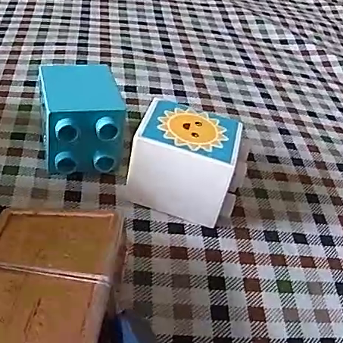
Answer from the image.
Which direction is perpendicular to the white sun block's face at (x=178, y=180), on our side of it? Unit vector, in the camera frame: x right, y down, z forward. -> (-0.24, 0.55, -0.80)
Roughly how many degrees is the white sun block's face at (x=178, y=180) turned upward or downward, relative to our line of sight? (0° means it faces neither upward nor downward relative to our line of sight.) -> 35° down
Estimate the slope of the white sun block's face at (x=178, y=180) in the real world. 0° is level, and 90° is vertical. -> 87°
